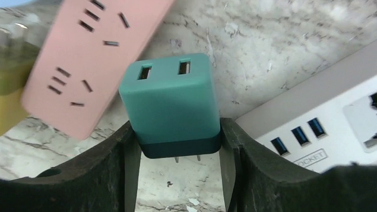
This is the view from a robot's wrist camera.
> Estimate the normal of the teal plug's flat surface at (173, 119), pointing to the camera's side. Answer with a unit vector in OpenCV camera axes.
x=-0.02, y=0.65, z=-0.76
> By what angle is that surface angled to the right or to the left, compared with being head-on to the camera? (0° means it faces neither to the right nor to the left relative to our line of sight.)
5° left
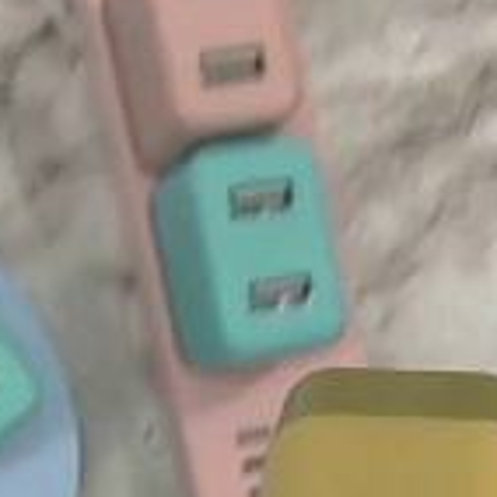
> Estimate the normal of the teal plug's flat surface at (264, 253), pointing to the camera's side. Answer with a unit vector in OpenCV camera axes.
x=0.24, y=-0.13, z=-0.96
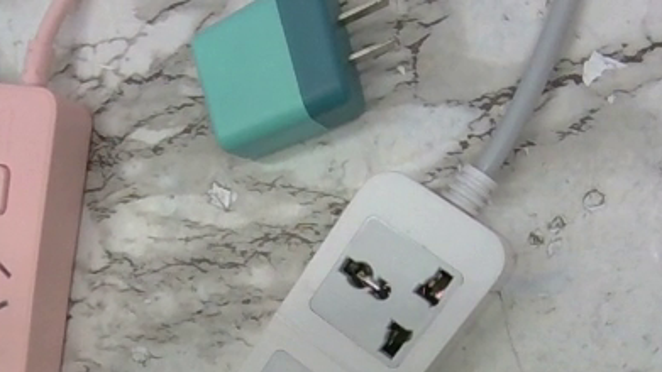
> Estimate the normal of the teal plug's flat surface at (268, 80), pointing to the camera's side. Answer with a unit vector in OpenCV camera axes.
x=-0.32, y=-0.10, z=-0.94
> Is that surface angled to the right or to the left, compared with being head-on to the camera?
Left
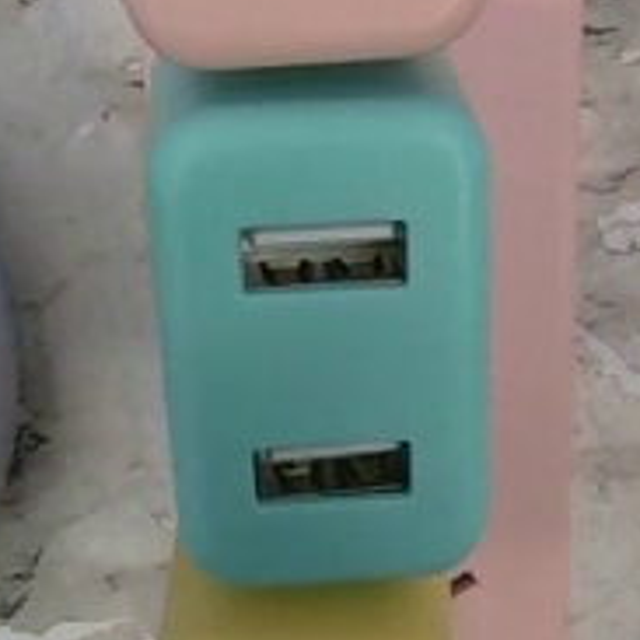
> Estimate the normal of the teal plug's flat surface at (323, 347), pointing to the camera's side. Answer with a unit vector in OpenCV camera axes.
x=0.05, y=0.35, z=-0.94
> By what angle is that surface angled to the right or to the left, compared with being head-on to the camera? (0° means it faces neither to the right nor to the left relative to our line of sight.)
3° right
